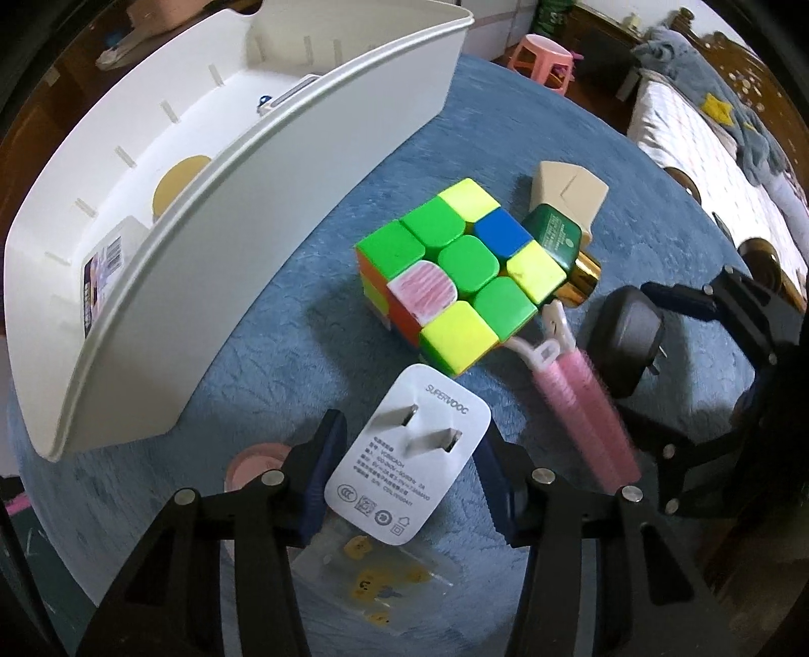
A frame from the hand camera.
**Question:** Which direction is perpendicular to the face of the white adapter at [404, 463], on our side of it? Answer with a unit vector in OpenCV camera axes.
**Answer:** (0.00, -0.28, -0.96)

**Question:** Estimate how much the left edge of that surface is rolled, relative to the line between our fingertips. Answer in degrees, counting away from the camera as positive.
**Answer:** 1

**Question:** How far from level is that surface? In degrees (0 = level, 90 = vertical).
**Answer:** 3°

